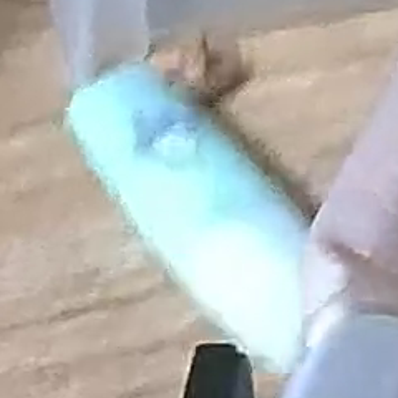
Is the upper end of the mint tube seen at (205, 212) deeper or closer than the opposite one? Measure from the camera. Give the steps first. Ends: upper (108, 66); lower (306, 356)
Axis, lower to upper (right, down, forward): (-0.48, -0.70, 0.52)
Result: deeper
